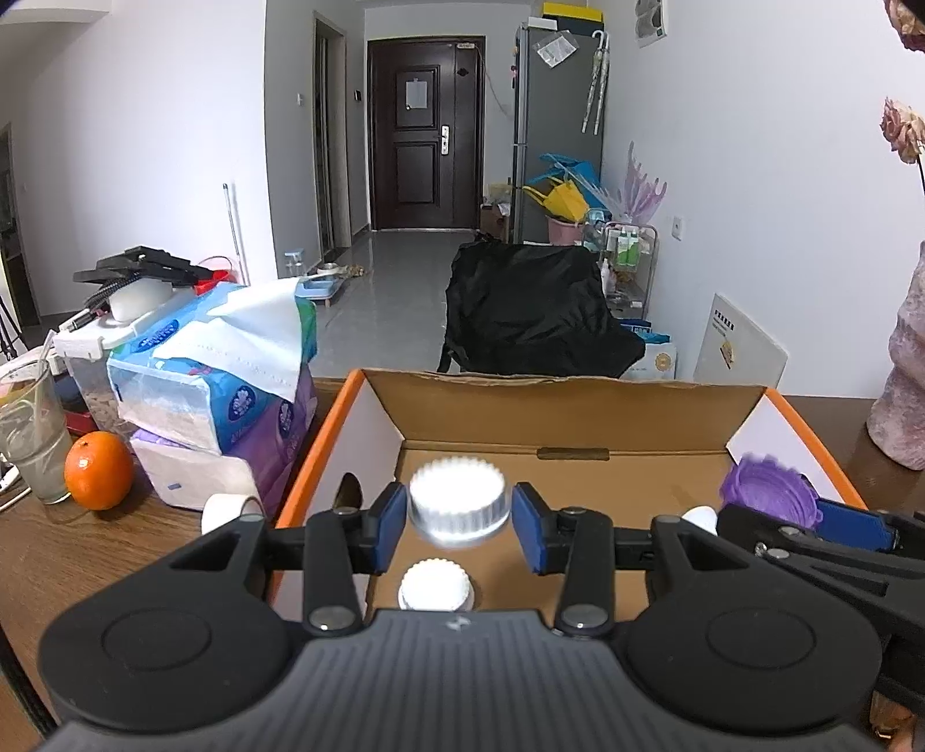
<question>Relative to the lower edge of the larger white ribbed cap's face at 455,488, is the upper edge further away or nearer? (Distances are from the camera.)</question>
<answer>Further away</answer>
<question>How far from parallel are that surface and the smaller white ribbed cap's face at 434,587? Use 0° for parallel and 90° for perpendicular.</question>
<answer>13°</answer>
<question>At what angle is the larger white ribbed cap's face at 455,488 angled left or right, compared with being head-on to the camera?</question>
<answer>Left by 6°</answer>
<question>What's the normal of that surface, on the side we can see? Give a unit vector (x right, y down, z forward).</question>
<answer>[-0.05, -0.91, -0.41]</answer>
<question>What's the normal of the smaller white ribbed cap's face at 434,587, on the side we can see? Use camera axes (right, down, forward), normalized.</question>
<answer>[-0.01, -0.79, -0.61]</answer>
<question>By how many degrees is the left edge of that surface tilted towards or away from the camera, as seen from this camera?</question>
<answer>Away from the camera by 4°</answer>
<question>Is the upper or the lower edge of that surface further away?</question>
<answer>The upper edge</answer>
